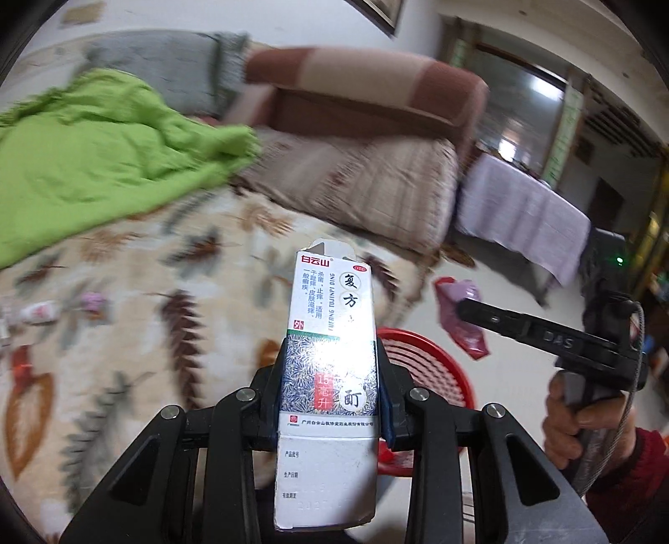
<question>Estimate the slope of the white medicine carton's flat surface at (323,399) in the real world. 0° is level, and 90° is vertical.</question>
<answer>19 degrees.</answer>
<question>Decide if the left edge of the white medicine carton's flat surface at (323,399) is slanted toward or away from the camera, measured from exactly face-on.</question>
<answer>Toward the camera.</answer>
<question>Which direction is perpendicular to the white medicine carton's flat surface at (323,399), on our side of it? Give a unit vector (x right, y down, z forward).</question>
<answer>x=0.26, y=-0.57, z=-0.78</answer>
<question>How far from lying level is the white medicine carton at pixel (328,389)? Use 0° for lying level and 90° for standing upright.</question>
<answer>19 degrees.</answer>
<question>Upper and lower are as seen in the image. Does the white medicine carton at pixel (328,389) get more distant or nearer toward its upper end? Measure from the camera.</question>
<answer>More distant.</answer>
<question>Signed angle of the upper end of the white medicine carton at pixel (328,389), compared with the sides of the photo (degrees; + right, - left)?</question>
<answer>2</answer>
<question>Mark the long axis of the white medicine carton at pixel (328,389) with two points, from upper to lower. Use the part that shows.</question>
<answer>(332,239) and (324,534)</answer>
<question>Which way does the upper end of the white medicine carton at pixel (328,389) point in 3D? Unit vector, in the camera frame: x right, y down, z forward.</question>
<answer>x=0.02, y=-0.81, z=0.59</answer>
